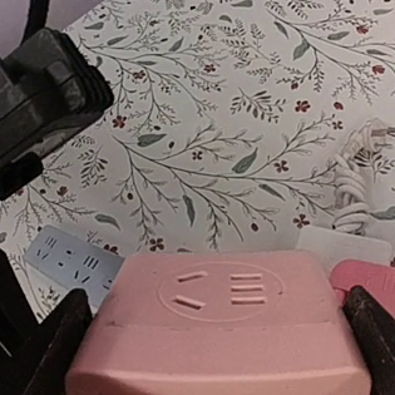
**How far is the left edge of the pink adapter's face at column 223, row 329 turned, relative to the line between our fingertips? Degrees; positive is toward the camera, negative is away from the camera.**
0

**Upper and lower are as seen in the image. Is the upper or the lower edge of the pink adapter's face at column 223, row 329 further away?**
upper

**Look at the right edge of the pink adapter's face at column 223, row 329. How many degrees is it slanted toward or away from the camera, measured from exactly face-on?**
2° toward

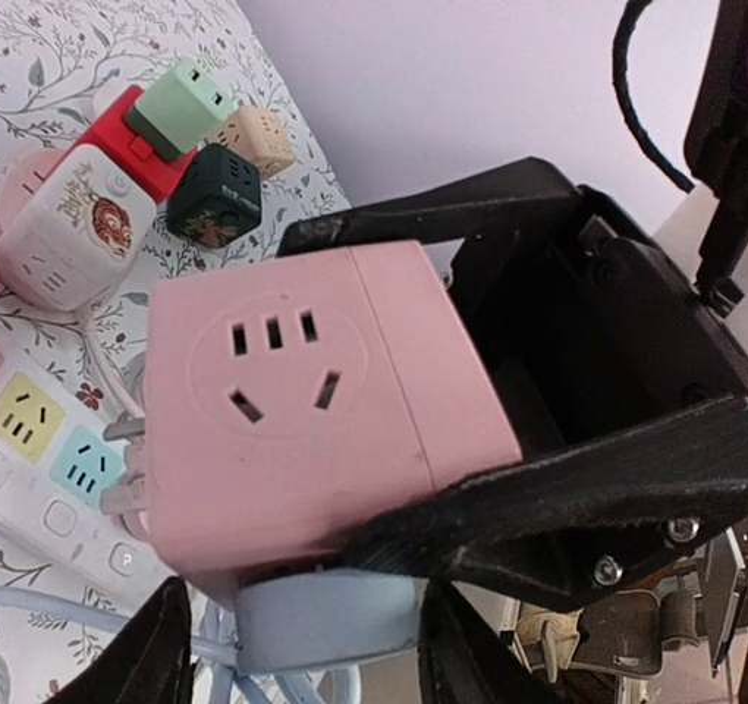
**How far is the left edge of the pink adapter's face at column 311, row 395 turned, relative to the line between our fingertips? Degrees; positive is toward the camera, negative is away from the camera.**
-3

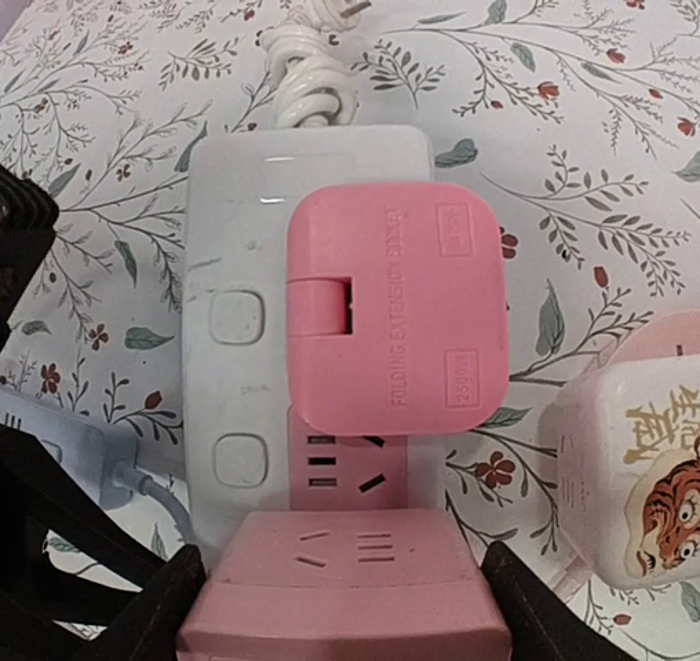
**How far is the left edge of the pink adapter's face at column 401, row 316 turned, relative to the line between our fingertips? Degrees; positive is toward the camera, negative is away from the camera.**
-5

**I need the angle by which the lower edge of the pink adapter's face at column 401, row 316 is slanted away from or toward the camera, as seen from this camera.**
7° toward

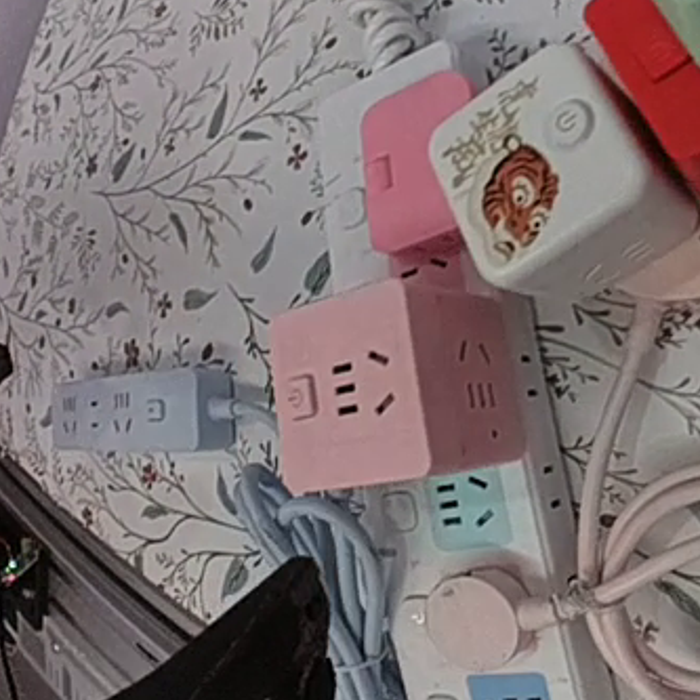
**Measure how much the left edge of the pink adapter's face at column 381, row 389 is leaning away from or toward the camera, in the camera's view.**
38° away

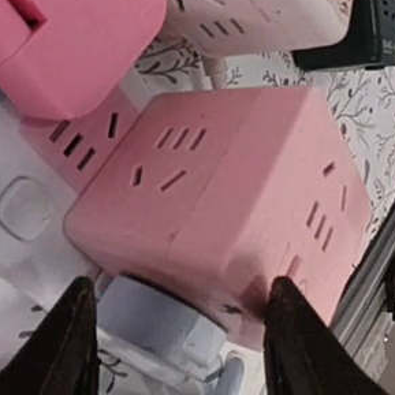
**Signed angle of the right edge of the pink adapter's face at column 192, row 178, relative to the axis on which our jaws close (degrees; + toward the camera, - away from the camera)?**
29

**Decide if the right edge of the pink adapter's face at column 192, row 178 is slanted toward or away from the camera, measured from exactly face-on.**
toward

